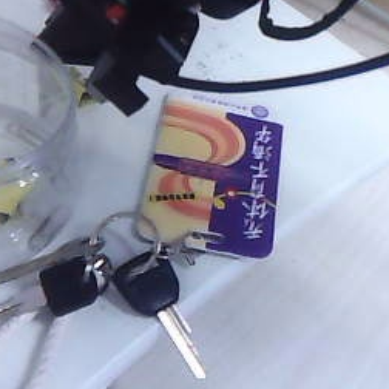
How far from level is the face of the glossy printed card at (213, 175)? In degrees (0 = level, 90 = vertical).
1°
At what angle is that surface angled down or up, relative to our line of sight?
40° up
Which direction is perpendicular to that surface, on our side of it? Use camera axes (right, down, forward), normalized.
[0.14, -0.61, -0.78]
